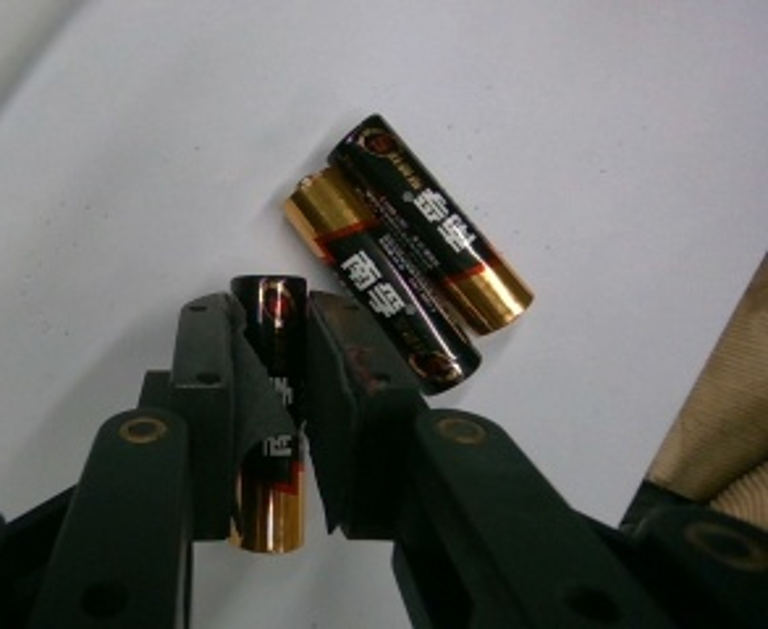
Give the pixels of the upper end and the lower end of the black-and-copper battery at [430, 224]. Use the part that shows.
[351, 131] and [512, 320]
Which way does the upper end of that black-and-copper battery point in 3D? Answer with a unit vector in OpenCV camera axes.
x=-0.62, y=-0.77, z=-0.16
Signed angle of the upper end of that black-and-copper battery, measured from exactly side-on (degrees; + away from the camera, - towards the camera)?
-5
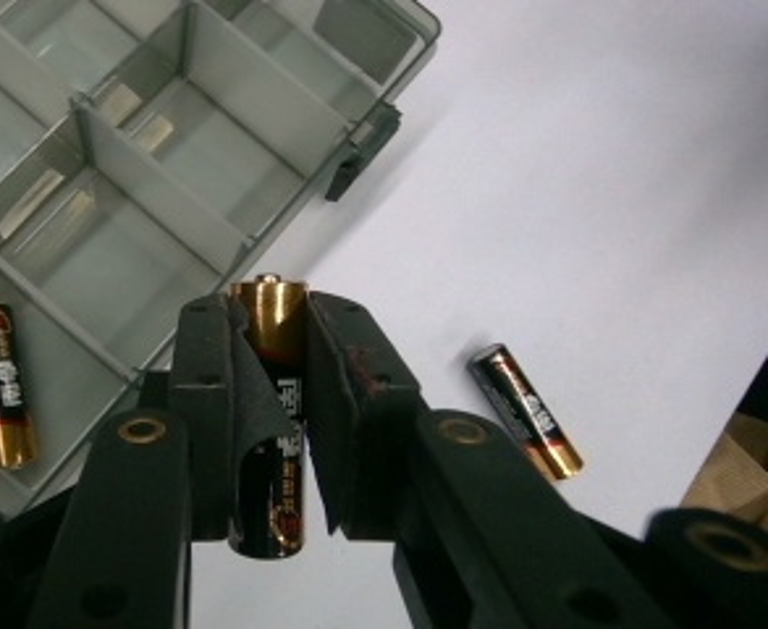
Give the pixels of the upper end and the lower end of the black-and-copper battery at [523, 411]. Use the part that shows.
[481, 350] and [568, 477]
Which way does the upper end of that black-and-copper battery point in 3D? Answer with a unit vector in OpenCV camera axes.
x=-0.54, y=-0.84, z=-0.07
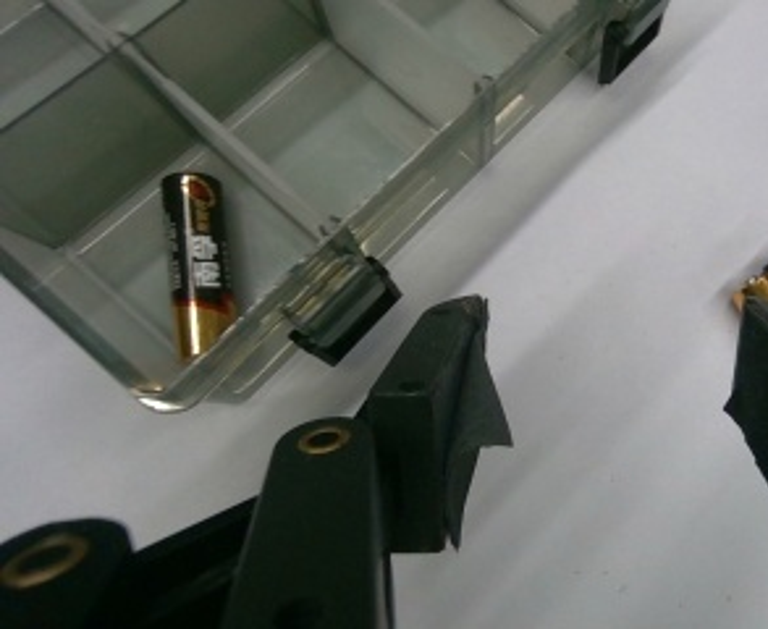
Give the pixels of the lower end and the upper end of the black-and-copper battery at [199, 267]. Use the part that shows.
[204, 359] and [193, 173]
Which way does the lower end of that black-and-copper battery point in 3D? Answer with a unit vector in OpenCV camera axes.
x=0.10, y=0.97, z=-0.20
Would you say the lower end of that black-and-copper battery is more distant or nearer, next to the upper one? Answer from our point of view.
nearer
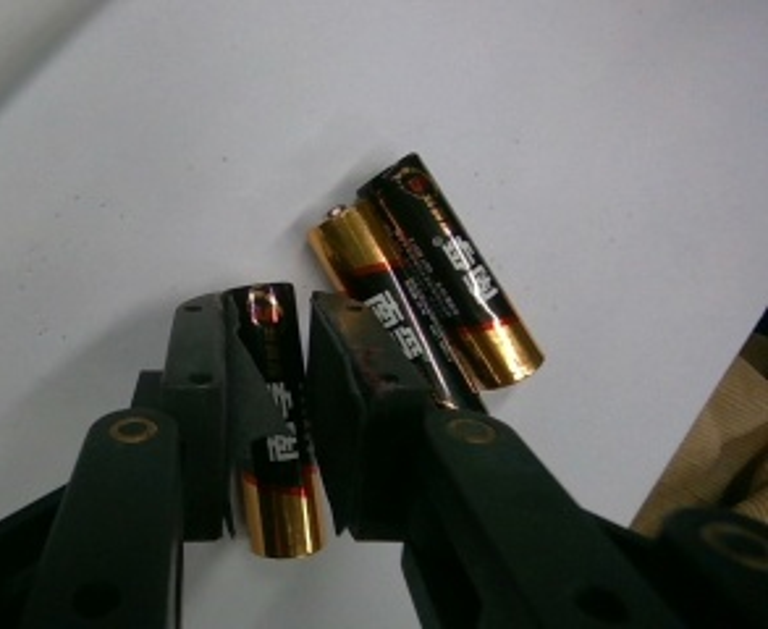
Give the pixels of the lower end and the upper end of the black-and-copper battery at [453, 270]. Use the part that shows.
[517, 380] and [391, 166]
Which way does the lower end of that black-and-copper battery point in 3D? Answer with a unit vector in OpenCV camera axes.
x=0.49, y=0.85, z=0.17
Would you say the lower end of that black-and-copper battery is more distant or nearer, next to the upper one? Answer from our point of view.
more distant
